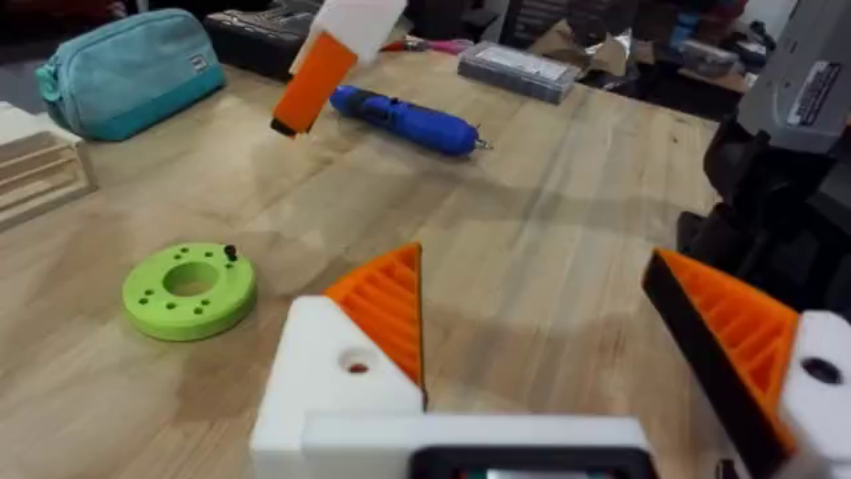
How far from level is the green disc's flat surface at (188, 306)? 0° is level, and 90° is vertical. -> 1 deg.
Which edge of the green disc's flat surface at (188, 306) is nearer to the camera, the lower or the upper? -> The lower edge.
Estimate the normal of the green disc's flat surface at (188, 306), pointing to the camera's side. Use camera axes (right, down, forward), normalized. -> [0.14, -0.78, -0.61]
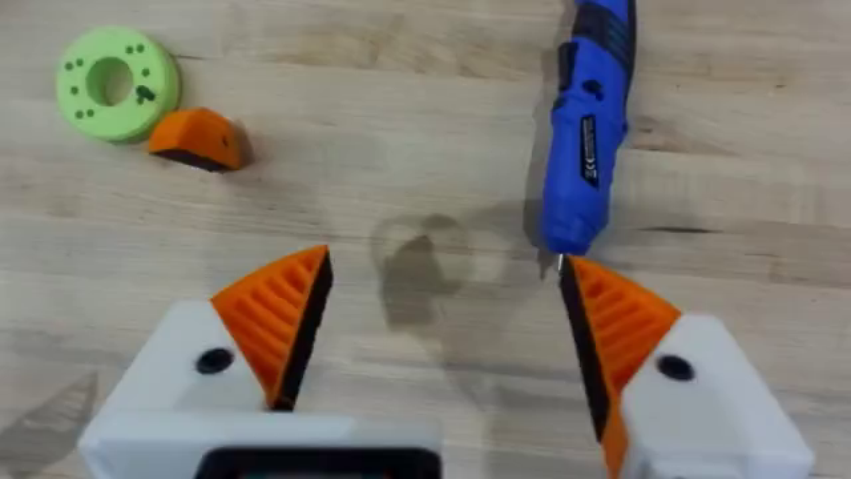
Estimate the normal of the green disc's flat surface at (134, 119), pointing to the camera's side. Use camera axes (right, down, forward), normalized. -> [-0.05, 0.00, -1.00]
